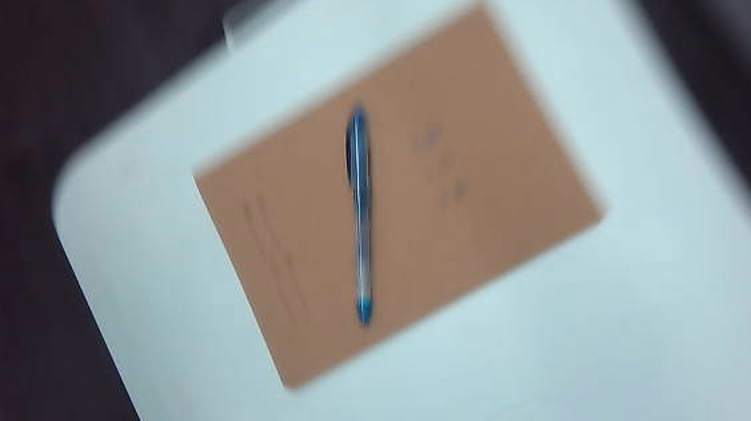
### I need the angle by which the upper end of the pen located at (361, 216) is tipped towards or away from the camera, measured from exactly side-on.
6° away from the camera.

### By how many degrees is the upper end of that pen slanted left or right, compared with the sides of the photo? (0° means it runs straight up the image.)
3° left.

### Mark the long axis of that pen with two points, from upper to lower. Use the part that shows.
(356, 107) and (366, 325)

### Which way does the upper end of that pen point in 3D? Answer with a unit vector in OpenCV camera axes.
[-0.05, -0.99, 0.11]

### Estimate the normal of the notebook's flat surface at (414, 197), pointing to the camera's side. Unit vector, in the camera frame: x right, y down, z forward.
[-0.28, -0.14, -0.95]

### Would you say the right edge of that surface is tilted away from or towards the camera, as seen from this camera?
Towards the camera.

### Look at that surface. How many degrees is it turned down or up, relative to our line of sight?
9° up.

